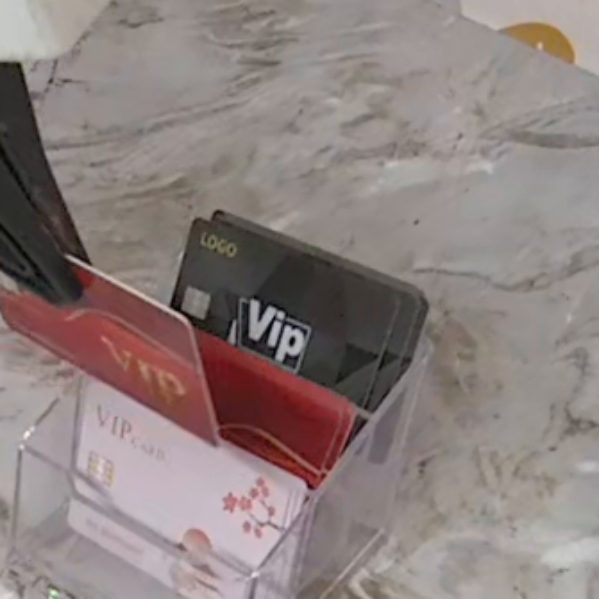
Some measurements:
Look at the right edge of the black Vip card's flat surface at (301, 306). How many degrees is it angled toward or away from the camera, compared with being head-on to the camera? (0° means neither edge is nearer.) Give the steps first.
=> Normal (right, down, forward): (-0.48, -0.05, -0.88)
Result: Toward by 28 deg.
